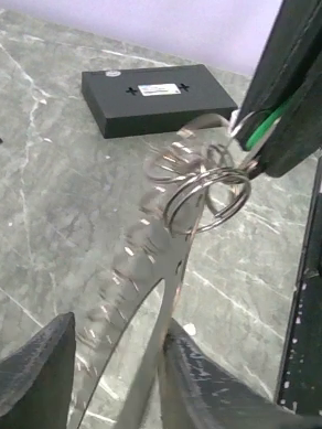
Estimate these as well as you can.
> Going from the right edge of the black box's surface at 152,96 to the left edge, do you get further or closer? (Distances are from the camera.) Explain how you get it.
Normal (right, down, forward): x=0.14, y=-0.72, z=-0.68
Result: closer
